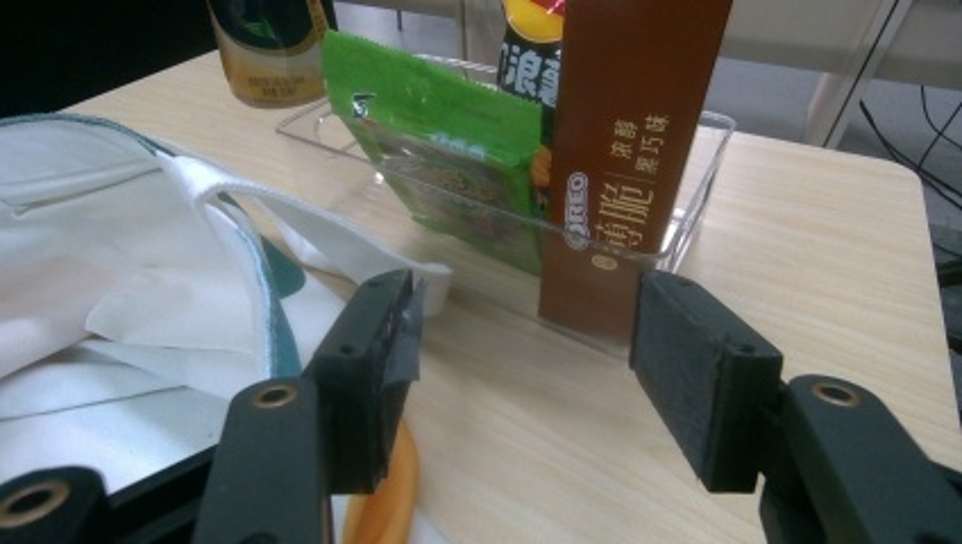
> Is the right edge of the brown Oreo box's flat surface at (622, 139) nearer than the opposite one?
yes
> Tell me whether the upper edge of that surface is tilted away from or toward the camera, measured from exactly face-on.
toward
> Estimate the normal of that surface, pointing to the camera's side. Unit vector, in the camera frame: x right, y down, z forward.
(-0.43, 0.62, -0.66)
